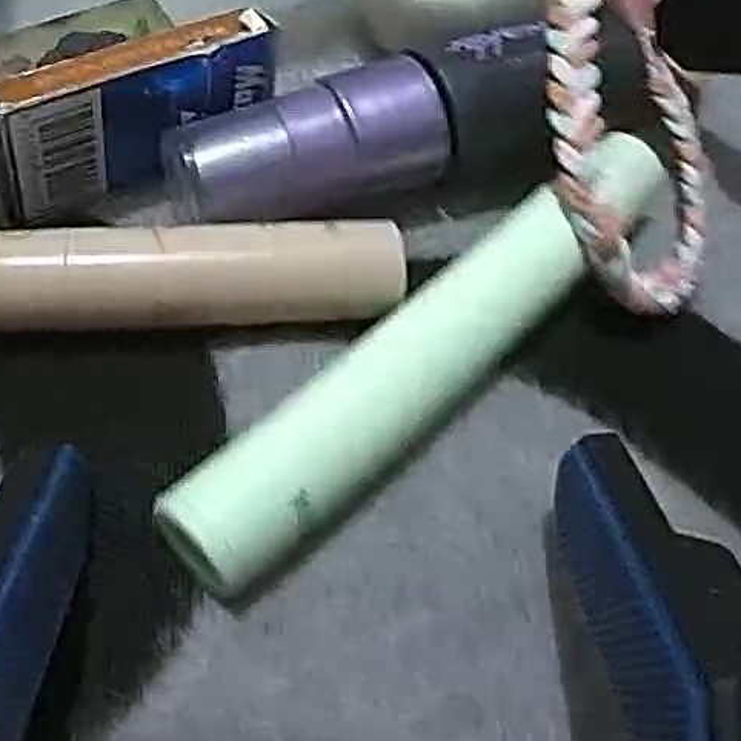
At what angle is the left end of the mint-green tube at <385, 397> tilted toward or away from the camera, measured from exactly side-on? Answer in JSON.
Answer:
{"direction": "toward", "degrees": 29}
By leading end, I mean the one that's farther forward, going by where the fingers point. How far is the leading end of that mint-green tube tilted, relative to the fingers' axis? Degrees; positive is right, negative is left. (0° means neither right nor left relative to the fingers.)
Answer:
48
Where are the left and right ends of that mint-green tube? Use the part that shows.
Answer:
<187, 568> and <576, 218>
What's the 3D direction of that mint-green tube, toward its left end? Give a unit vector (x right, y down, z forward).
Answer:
(-0.67, 0.59, -0.46)
